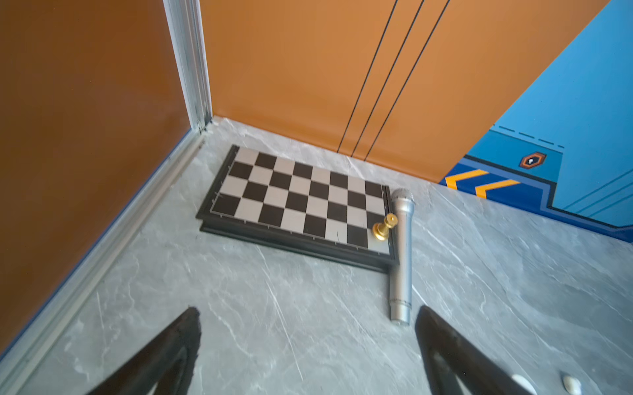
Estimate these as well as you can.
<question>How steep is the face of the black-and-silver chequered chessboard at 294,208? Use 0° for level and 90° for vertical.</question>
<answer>0 degrees</answer>
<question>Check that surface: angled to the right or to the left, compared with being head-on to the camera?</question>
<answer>to the right</answer>
